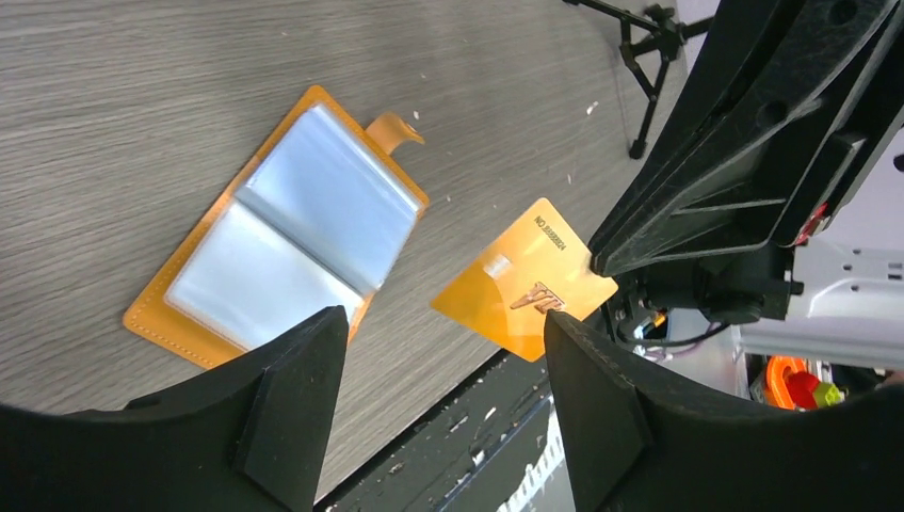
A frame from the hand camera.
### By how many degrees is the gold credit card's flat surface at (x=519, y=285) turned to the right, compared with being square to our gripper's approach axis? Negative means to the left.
24

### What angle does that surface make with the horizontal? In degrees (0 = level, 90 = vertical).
37 deg

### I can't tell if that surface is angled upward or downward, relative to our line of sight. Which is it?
downward

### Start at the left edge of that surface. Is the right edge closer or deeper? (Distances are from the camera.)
deeper

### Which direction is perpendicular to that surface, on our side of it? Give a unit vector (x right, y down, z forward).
[0.40, 0.55, -0.73]

